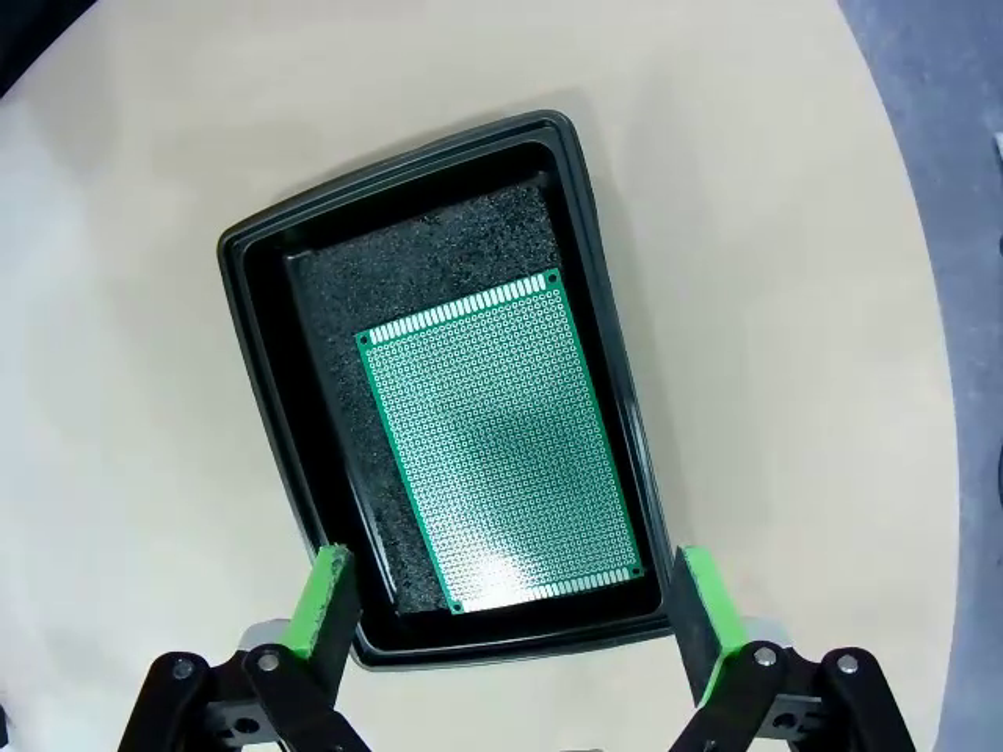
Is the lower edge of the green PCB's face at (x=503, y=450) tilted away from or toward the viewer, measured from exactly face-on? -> Away.
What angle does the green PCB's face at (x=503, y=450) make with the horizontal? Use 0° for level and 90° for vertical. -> 1°.
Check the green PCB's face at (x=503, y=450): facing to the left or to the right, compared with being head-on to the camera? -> Left.
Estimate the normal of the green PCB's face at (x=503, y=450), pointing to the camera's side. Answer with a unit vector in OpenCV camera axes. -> x=-0.18, y=0.15, z=-0.97
